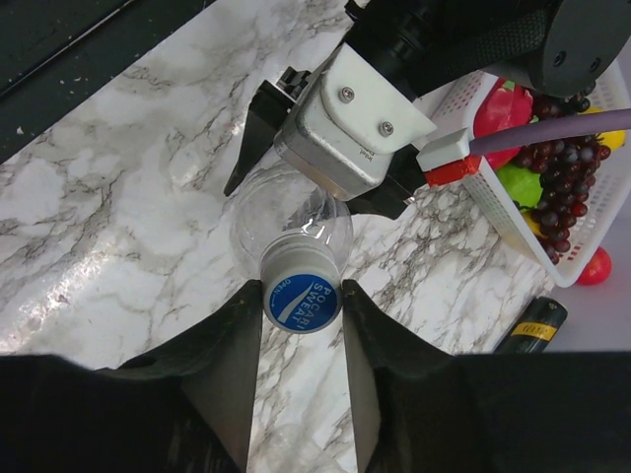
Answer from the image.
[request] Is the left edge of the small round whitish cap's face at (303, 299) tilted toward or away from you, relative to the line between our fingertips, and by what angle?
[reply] toward me by 4°
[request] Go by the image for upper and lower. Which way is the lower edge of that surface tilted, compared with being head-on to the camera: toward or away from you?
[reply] away from me
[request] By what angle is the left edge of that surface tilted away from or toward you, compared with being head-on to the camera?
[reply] toward me by 3°
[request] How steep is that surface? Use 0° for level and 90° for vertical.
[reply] 28°
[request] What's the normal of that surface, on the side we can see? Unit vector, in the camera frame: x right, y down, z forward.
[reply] x=0.07, y=0.45, z=-0.89
